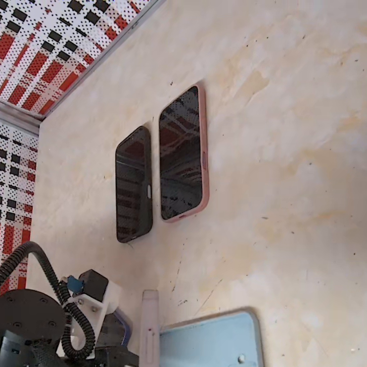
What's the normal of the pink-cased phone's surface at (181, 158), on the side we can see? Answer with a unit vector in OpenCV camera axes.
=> (-0.69, -0.29, -0.66)
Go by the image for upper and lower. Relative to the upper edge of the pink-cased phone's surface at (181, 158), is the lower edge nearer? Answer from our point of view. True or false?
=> True.
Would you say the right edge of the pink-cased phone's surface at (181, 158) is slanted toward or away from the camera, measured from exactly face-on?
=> Toward the camera.
